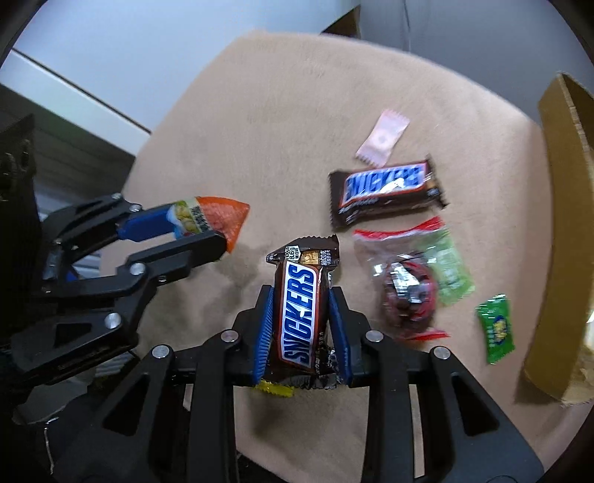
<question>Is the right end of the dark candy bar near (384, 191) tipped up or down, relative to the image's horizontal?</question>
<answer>up</answer>
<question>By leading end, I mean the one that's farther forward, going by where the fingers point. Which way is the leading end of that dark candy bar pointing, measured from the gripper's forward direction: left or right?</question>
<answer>left</answer>
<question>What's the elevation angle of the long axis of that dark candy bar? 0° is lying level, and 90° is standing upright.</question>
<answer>4°</answer>
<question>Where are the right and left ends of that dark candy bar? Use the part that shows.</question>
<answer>(441, 180) and (326, 203)</answer>
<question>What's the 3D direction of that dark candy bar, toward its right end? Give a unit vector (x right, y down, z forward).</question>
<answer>x=0.91, y=-0.16, z=-0.37</answer>
